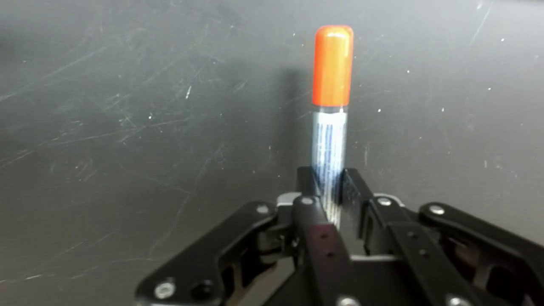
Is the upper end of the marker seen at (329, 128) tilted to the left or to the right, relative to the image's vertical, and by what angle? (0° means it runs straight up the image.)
right by 2 degrees
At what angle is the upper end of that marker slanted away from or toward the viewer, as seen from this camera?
toward by 14 degrees
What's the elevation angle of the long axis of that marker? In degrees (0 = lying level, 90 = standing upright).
0 degrees
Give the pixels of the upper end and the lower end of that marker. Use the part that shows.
(333, 25) and (326, 225)
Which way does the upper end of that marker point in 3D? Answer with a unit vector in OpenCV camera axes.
[-0.03, -0.96, -0.29]
